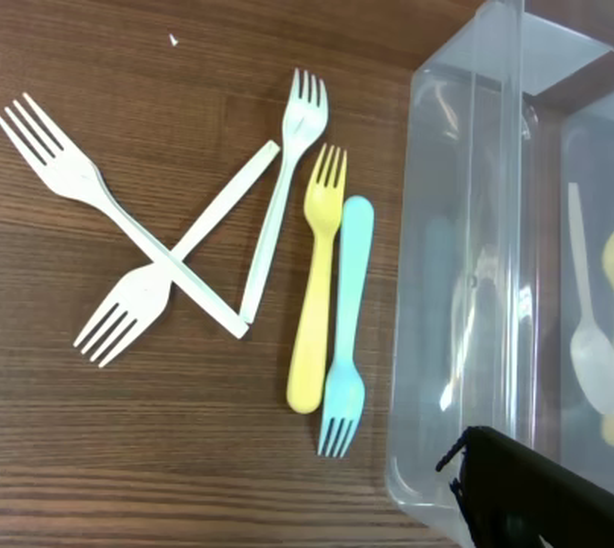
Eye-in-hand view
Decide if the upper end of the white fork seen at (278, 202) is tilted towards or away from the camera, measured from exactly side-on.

away

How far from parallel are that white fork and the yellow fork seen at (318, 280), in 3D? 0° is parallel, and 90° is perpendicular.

10°

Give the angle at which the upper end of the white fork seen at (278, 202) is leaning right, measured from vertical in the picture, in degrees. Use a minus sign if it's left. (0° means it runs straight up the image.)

16

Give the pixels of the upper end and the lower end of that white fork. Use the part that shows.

(316, 74) and (243, 321)

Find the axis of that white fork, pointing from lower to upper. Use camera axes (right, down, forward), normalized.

[0.26, -0.95, 0.20]

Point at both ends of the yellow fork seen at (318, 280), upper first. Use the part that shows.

(331, 145) and (304, 413)

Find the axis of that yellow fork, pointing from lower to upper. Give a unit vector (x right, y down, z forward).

[0.10, -0.97, 0.23]

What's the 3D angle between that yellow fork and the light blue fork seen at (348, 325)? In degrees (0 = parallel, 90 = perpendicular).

1°

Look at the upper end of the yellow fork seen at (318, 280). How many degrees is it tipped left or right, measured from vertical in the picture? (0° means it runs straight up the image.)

6° right

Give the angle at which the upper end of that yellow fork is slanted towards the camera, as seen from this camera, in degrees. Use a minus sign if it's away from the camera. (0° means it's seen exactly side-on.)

-14

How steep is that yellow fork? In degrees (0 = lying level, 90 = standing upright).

1°

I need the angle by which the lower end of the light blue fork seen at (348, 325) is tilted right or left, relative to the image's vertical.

5° left

